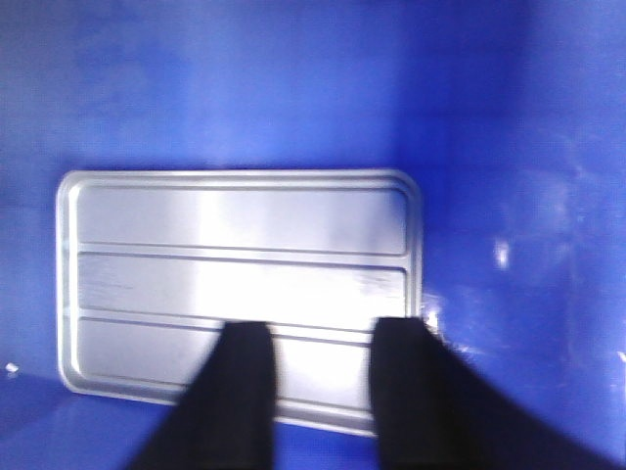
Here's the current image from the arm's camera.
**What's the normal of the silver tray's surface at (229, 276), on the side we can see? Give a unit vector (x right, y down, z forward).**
[-0.27, 0.05, -0.96]

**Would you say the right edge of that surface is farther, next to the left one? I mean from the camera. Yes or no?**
no

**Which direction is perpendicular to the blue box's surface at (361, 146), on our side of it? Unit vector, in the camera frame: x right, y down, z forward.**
[-0.28, 0.04, -0.96]

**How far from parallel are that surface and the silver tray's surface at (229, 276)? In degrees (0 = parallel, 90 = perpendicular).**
1 degree

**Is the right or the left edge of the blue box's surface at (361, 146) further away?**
the left edge

